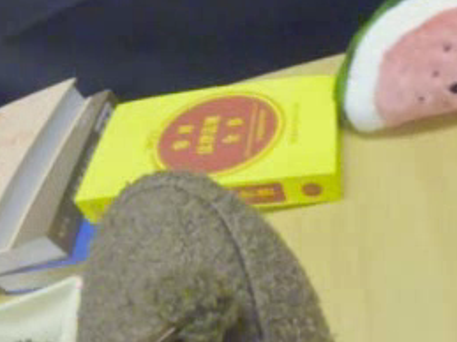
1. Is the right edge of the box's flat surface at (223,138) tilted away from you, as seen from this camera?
no
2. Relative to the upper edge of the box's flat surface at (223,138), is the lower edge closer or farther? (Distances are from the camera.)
closer
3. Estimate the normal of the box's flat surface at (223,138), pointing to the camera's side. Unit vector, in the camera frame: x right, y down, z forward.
(-0.25, -0.70, -0.67)
